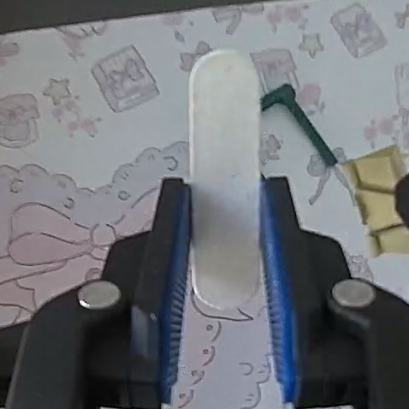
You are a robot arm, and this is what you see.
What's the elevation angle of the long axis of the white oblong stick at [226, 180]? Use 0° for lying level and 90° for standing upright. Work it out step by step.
Ends: upper [226, 49]; lower [225, 310]
Axis, lower to upper (right, down, forward): x=0.00, y=-0.98, z=-0.22
Up: x=0.12, y=-0.18, z=-0.98
Result: 22°
